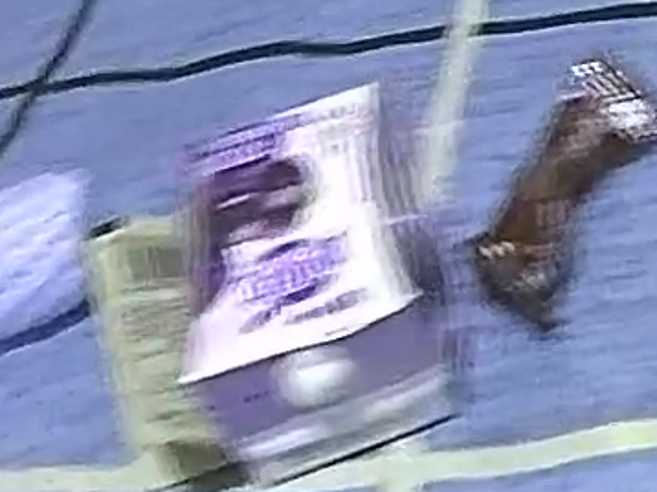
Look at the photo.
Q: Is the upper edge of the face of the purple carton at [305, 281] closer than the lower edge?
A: no
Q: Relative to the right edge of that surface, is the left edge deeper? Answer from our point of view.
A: yes
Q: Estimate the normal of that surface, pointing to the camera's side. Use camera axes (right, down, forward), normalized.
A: x=-0.28, y=-0.70, z=-0.66
